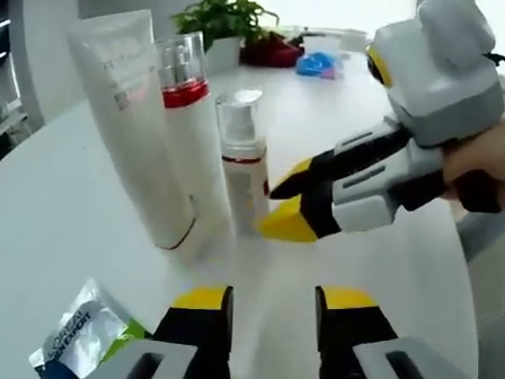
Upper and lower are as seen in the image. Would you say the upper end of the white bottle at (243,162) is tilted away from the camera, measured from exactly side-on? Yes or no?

no

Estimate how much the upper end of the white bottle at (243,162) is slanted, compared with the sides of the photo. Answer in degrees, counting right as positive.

-6

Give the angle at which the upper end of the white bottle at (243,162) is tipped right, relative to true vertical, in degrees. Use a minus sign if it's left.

0

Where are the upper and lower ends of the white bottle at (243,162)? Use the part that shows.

(237,90) and (251,234)

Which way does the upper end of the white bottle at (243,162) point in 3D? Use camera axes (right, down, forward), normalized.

(-0.07, -0.82, -0.57)

